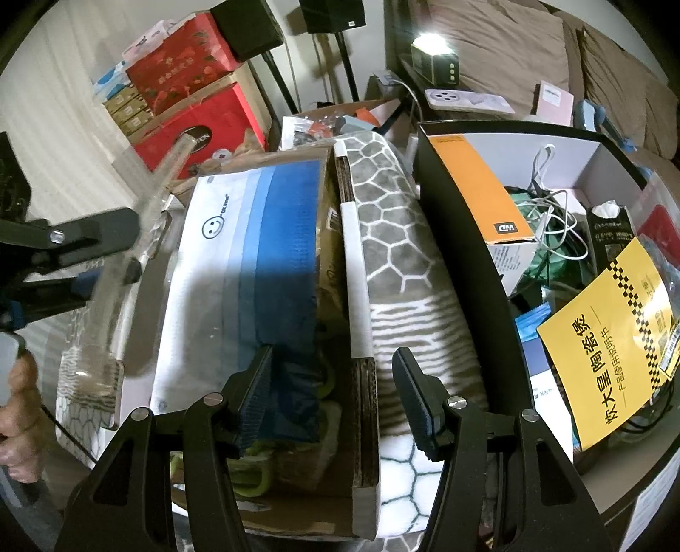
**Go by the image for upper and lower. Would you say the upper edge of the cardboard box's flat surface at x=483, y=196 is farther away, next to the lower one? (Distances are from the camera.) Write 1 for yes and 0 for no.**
1

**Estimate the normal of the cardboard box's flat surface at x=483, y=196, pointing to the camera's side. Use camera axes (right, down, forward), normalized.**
(-0.23, -0.57, -0.79)

